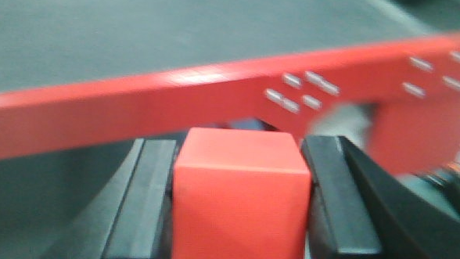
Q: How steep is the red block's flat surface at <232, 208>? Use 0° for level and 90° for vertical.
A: 67°
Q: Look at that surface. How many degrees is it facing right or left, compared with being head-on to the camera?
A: 3° left
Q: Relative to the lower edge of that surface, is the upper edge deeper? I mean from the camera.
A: nope
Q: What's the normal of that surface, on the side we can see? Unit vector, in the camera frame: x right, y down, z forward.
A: [-0.05, 0.35, -0.93]
